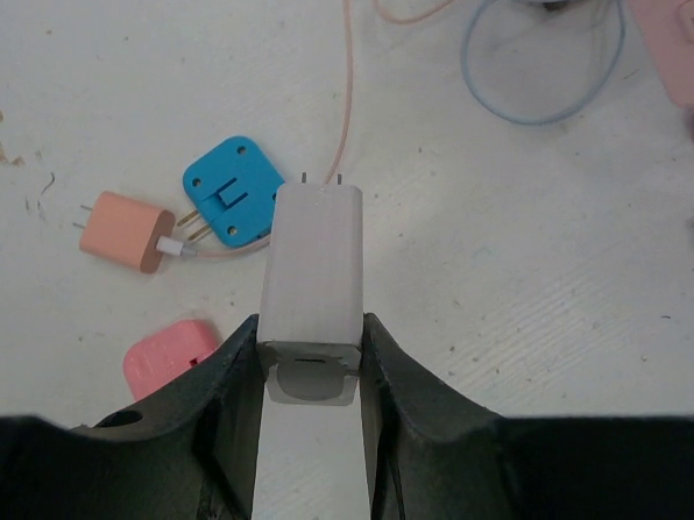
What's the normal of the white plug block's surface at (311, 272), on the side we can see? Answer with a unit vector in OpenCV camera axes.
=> [0.03, -0.44, -0.90]
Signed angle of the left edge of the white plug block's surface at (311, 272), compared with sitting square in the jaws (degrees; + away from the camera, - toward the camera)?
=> 0
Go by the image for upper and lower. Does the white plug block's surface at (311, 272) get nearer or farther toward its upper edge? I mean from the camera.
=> farther
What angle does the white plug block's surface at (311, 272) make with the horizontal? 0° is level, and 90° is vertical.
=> 20°
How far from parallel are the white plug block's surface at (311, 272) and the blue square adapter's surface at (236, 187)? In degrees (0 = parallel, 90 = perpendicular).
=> 21°
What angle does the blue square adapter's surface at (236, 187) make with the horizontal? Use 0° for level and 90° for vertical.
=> 1°
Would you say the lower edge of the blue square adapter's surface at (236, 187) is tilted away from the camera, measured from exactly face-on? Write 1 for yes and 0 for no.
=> 0
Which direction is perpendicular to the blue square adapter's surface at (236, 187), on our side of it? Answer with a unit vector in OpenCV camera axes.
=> [0.00, -0.10, -0.99]
